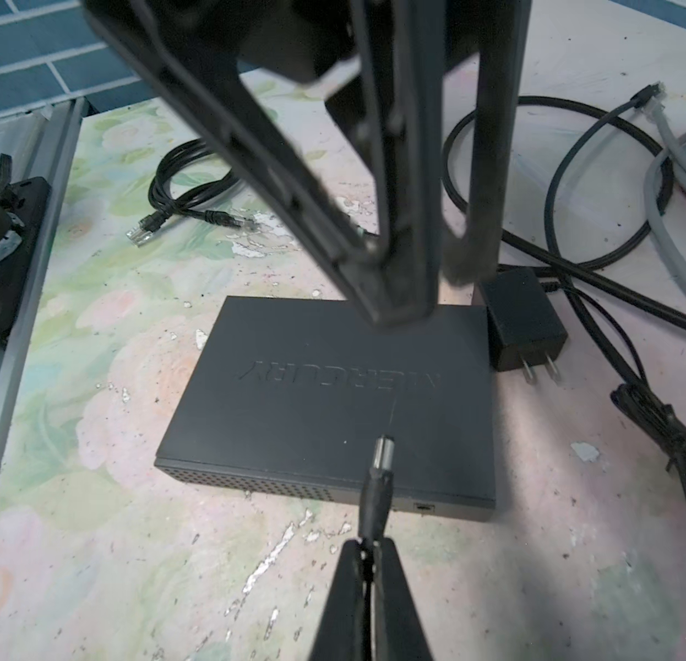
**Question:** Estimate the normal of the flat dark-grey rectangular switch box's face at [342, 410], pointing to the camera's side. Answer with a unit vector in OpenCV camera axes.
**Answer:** (-0.16, -0.62, -0.77)

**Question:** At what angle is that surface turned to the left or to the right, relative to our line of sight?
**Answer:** 11° left

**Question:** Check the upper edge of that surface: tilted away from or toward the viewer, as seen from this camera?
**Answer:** away

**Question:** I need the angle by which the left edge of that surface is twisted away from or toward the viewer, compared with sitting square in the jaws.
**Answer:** 7° away

